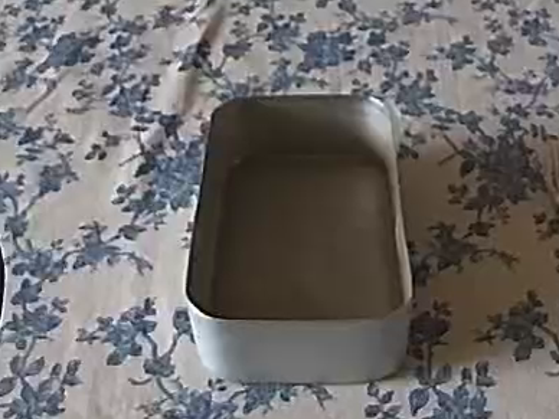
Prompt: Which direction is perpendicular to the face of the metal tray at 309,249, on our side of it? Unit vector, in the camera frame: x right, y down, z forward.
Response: x=-0.04, y=-0.74, z=-0.67

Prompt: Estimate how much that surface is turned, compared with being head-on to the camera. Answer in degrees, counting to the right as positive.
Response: -2

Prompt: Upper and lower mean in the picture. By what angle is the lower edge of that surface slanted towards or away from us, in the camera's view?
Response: 45° towards.

